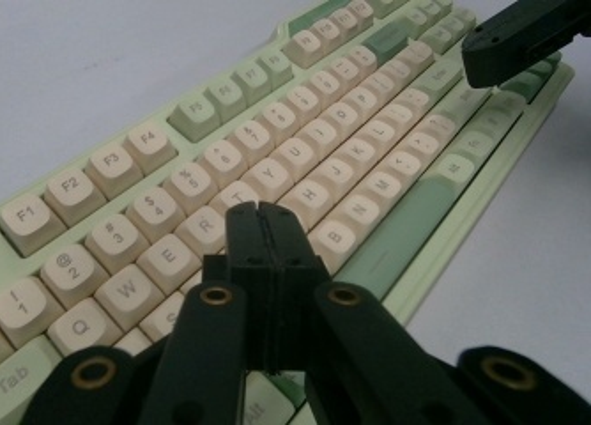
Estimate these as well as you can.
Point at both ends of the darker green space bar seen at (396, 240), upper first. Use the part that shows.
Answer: (443, 183) and (353, 293)
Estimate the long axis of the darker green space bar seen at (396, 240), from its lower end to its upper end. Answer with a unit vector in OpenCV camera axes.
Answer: [0.59, -0.55, 0.59]
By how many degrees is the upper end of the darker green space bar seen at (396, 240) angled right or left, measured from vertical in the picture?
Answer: 39° right.
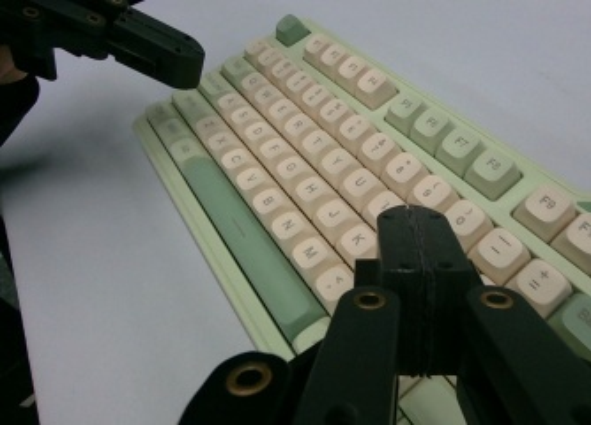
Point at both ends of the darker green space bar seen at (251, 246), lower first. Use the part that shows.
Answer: (308, 329) and (191, 158)
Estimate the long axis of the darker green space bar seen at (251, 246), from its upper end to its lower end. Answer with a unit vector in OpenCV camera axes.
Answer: [0.49, 0.59, -0.64]
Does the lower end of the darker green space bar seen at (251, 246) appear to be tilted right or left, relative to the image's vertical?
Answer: Right.
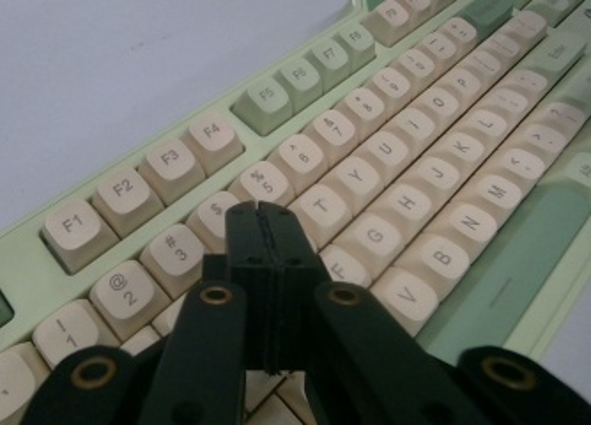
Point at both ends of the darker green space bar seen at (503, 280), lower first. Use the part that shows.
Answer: (438, 358) and (577, 191)
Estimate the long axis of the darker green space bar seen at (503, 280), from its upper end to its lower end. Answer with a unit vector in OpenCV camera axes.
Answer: [-0.68, 0.54, -0.50]
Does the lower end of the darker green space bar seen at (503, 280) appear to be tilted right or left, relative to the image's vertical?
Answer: Left.
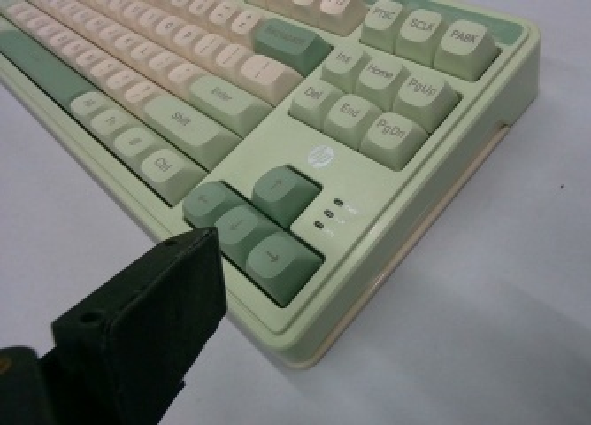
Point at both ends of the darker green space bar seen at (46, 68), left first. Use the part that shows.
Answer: (4, 28) and (81, 102)
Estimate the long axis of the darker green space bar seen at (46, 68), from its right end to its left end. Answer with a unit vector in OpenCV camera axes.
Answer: [-0.62, -0.49, 0.61]
